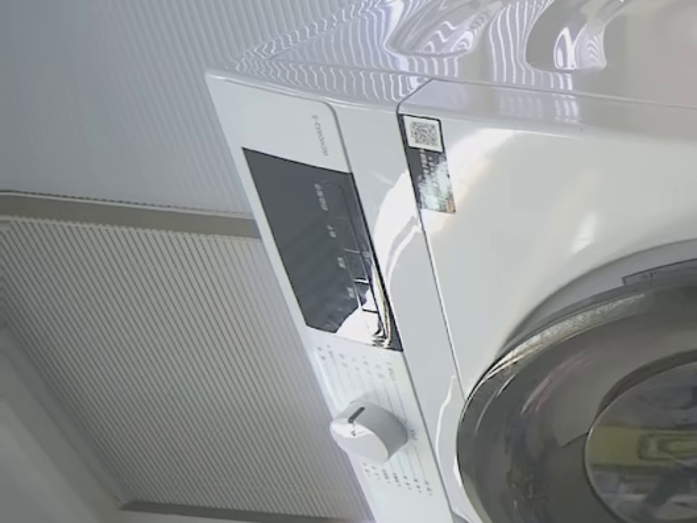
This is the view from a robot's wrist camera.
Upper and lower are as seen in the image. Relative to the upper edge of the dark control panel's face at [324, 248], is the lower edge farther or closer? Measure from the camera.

Farther

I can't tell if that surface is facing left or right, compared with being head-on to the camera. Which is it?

Left

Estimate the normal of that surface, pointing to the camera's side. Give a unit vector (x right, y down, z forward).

x=-0.62, y=0.55, z=-0.56

